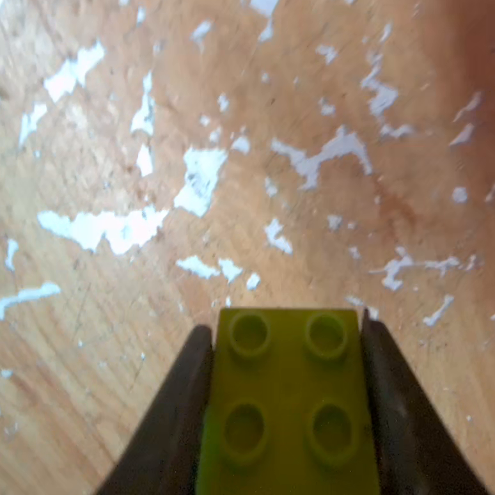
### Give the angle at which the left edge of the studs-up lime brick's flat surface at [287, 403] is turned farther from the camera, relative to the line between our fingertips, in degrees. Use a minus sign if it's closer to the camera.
1

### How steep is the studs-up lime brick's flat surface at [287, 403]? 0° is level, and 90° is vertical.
65 degrees.

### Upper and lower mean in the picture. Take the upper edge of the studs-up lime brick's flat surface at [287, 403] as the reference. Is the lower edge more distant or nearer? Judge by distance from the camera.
Nearer.

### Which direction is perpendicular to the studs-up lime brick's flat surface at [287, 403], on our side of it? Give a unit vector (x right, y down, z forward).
[-0.09, -0.50, -0.86]

